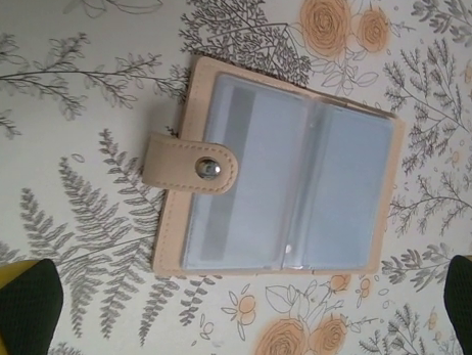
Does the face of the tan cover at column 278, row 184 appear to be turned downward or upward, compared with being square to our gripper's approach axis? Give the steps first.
Normal (right, down, forward): (0.47, 0.20, -0.86)
Fingers: (0.02, -0.54, 0.84)
Result: upward
